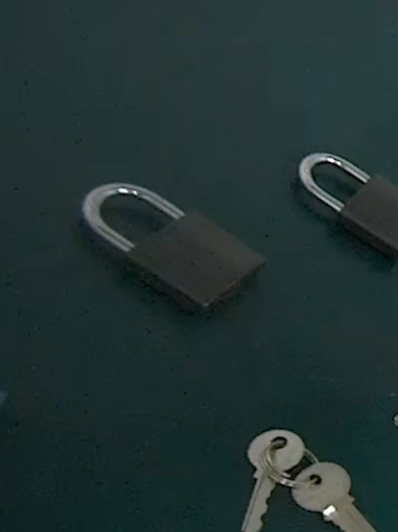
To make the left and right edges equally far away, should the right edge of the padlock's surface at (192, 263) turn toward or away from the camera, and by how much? Turn it toward the camera by 10°
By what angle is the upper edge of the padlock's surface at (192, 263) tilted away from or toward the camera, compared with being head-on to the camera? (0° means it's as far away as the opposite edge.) Away by 29°
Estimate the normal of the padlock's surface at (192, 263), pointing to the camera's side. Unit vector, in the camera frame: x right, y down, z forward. [0.16, -0.48, -0.86]
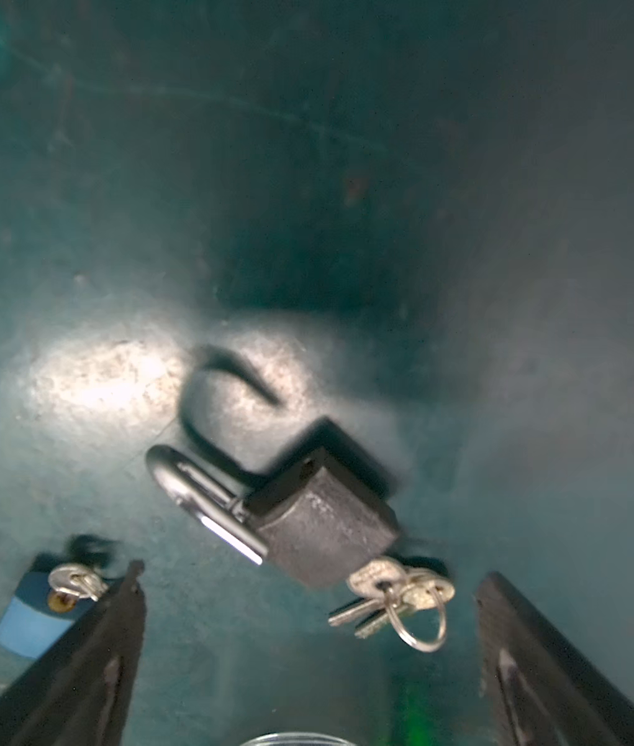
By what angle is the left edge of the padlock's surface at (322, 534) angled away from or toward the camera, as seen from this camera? Toward by 3°
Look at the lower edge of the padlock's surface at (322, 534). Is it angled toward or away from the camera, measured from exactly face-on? Away
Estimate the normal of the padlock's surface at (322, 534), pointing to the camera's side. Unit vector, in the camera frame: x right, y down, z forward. [0.03, 0.51, -0.86]
